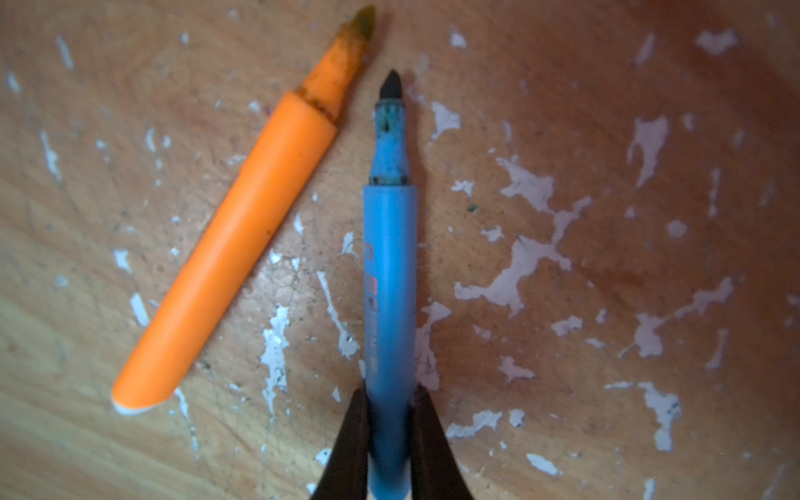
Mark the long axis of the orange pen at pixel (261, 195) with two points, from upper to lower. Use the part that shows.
(375, 8) and (127, 414)
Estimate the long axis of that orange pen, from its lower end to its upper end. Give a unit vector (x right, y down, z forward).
(0.59, -0.80, -0.12)
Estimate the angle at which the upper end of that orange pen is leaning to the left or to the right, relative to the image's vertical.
31 degrees right
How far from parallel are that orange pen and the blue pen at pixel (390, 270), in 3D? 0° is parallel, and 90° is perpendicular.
36 degrees
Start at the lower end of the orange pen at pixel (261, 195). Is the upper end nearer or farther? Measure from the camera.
nearer
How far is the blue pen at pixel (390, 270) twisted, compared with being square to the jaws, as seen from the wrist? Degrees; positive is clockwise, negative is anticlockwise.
0
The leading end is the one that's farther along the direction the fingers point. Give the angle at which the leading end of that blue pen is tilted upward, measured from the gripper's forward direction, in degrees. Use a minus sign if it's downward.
72
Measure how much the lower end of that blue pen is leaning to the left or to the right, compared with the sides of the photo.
0 degrees
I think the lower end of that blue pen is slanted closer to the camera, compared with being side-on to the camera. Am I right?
no
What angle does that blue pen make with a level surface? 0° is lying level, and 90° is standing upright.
4 degrees
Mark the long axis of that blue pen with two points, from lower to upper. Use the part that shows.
(388, 499) and (391, 70)
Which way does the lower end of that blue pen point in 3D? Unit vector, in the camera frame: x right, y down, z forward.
(-0.01, 0.98, 0.18)
